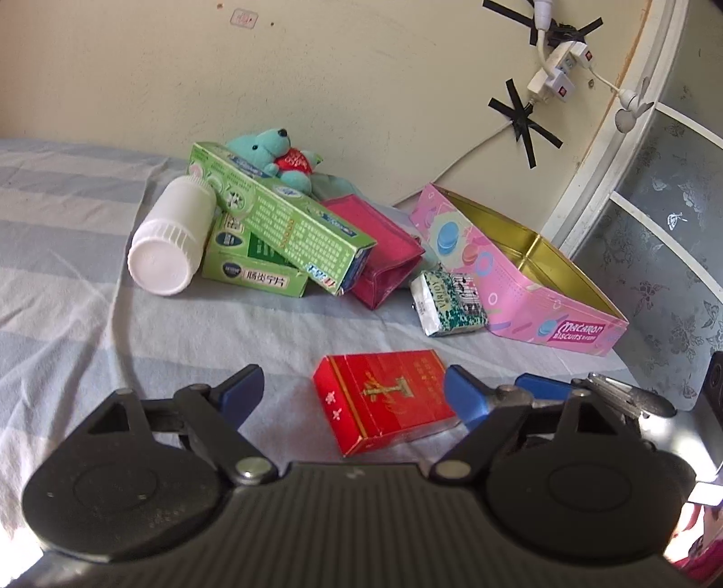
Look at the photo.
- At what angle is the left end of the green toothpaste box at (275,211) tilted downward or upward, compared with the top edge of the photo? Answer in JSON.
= {"direction": "up", "degrees": 37}
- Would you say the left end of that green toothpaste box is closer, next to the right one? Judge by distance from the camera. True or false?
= False.
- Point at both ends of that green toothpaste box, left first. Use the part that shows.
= (190,149) and (360,275)
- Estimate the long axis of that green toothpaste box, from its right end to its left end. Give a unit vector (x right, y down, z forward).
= [-0.77, -0.60, 0.22]
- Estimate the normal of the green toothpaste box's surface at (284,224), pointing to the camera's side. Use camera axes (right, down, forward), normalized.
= [-0.46, 0.28, -0.84]
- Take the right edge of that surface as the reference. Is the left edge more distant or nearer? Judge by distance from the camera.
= More distant.
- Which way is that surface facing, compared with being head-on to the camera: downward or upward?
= Down.
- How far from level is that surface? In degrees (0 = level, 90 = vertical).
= 87°.
